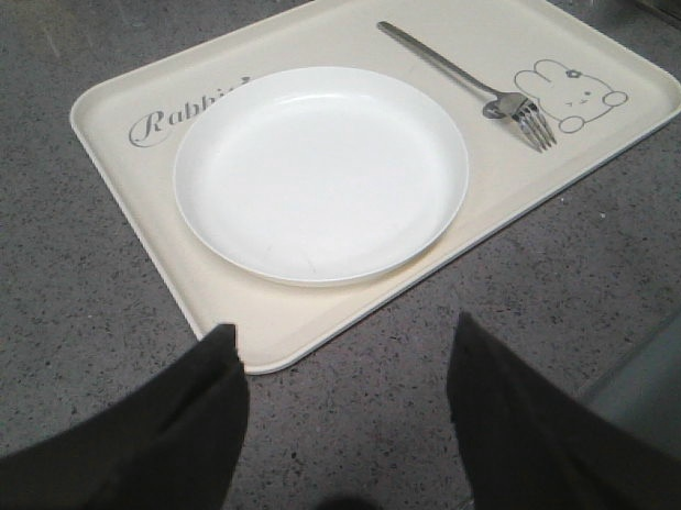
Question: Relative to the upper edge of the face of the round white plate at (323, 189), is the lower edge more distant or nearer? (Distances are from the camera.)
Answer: Nearer

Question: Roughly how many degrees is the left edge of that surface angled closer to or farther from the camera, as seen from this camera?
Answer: 5° farther

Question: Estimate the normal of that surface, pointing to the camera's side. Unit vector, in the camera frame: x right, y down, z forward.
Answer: (-0.04, -0.55, -0.83)

